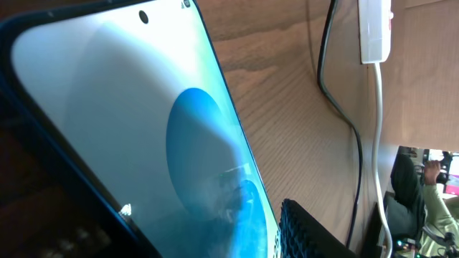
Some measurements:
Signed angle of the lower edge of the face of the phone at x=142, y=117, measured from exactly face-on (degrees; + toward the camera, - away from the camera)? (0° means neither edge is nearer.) 3
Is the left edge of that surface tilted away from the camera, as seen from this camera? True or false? False
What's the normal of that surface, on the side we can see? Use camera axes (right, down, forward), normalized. x=0.75, y=-0.01, z=-0.66
